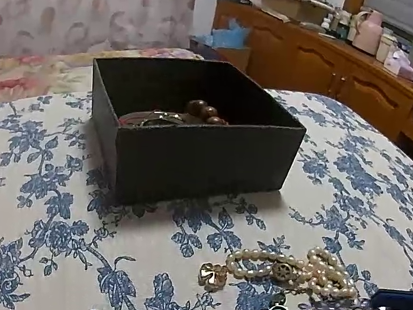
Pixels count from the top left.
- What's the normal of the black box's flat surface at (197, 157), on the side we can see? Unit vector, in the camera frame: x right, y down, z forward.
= (0.36, 0.58, -0.73)
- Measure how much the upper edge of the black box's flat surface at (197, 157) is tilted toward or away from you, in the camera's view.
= 39° toward
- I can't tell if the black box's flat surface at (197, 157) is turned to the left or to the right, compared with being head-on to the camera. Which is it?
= Right
